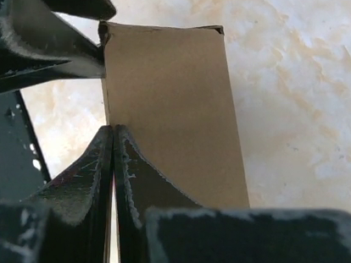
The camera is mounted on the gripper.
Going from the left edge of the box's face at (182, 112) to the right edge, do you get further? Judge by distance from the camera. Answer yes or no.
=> yes
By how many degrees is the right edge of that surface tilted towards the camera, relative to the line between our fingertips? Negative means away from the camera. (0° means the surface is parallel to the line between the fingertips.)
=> -13
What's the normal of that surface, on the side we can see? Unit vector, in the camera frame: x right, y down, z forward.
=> [0.37, 0.01, -0.93]
